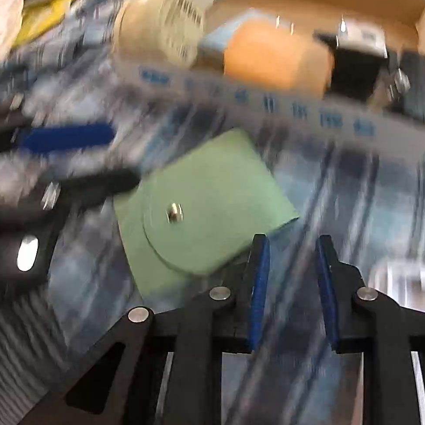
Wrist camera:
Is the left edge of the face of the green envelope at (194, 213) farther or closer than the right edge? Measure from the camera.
Farther
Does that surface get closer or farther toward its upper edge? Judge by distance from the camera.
Farther
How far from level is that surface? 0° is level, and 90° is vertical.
3°
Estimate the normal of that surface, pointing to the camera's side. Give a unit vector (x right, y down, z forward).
[-0.28, -0.33, -0.90]
